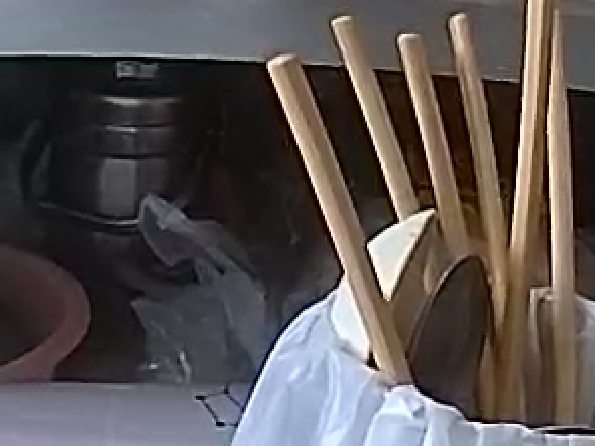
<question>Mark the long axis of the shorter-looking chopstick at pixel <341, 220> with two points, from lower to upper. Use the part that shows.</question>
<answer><397, 387> and <278, 55></answer>
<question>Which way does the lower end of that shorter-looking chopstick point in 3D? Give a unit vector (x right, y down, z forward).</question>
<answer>x=0.32, y=0.90, z=0.31</answer>
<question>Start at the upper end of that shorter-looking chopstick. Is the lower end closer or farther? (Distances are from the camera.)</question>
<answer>Farther.</answer>
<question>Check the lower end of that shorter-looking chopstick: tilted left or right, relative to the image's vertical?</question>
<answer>Right.</answer>
